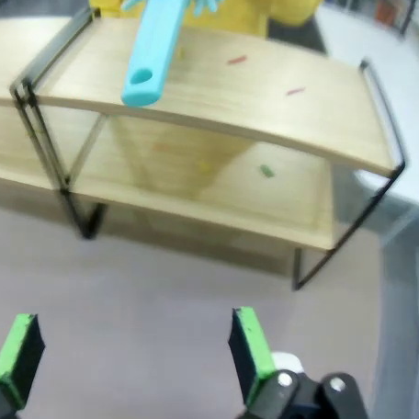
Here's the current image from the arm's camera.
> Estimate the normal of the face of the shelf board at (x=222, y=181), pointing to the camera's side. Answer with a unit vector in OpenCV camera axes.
(0.12, -0.49, -0.86)
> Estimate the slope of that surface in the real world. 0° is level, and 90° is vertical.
1 deg.
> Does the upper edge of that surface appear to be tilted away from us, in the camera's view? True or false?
True.
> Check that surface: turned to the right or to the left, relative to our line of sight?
Right.
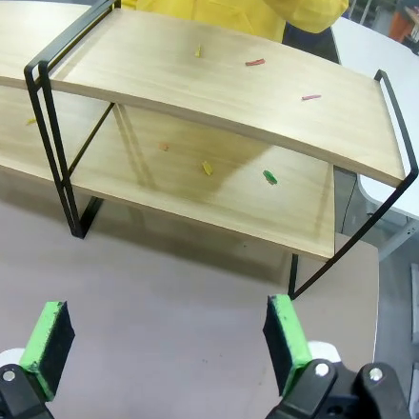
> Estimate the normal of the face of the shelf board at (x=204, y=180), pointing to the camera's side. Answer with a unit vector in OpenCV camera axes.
(0.17, -0.50, -0.85)
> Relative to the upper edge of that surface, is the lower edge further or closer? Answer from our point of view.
Closer.
